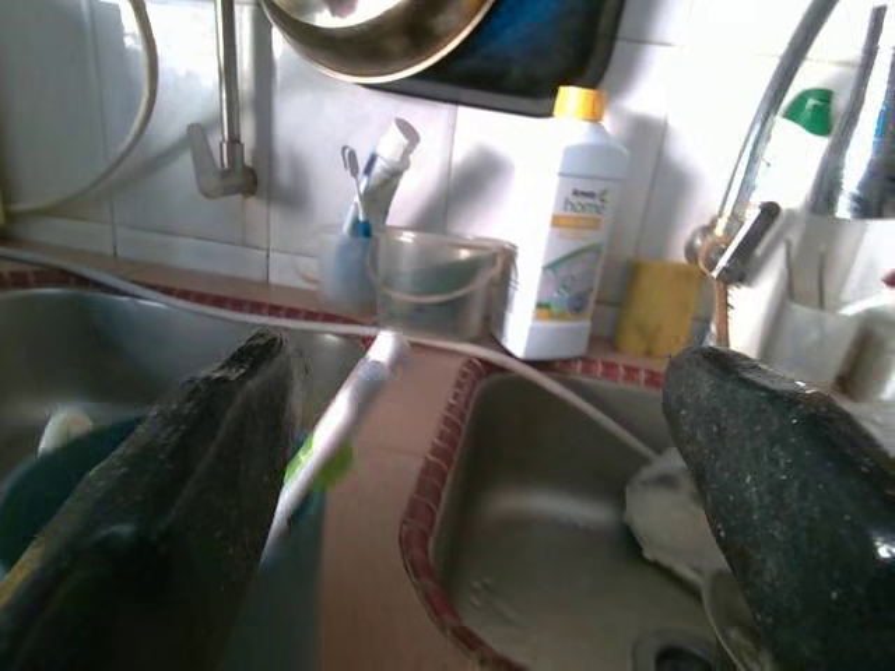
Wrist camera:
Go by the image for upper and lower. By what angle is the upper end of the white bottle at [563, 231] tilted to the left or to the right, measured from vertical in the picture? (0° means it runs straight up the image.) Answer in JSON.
{"direction": "right", "degrees": 11}
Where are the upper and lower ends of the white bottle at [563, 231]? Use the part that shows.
[590, 89] and [538, 361]
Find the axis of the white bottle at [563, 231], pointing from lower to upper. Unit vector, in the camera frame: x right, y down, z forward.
x=0.13, y=-0.94, z=-0.30
